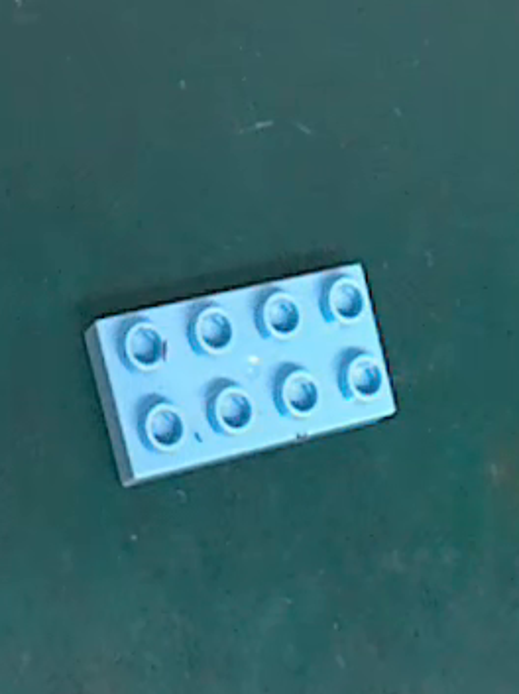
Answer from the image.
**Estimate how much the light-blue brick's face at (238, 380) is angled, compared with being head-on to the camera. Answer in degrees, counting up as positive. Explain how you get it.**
Normal (right, down, forward): (0.38, -0.21, -0.90)
Result: 12

